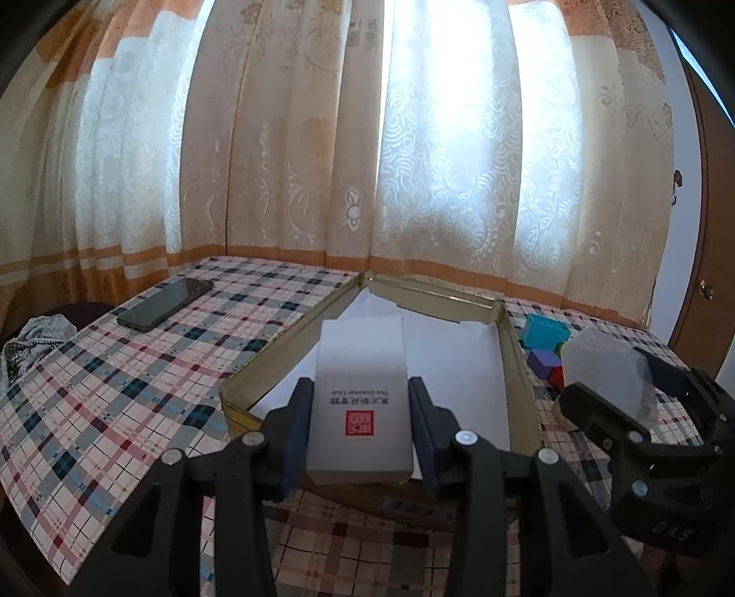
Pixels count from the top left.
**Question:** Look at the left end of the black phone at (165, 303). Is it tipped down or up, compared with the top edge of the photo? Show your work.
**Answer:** Ends: left (120, 330); right (211, 278)
Result: down

